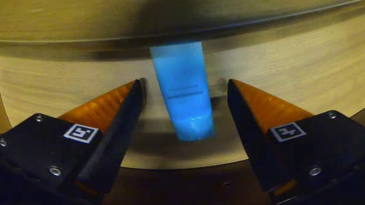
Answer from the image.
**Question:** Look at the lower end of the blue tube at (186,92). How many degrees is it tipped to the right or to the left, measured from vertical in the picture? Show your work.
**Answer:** Ends: lower (198,140); upper (175,43)
Result: Right by 13 degrees.

